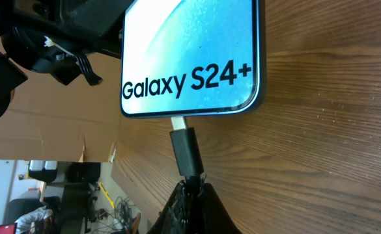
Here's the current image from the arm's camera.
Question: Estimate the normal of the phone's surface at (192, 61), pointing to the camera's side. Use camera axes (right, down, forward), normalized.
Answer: x=-0.61, y=-0.05, z=-0.79

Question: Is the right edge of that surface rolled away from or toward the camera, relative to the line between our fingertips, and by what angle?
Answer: Toward the camera by 35 degrees

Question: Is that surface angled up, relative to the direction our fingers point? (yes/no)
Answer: Yes

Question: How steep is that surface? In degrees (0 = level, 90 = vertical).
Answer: 15 degrees

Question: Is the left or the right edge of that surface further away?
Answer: The left edge

